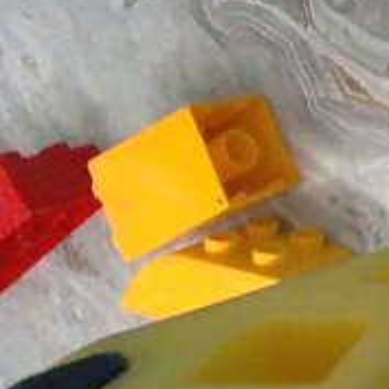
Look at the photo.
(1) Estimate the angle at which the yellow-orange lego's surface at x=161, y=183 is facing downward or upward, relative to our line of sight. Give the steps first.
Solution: Normal (right, down, forward): x=-0.66, y=0.16, z=-0.74
Result: downward by 12 degrees
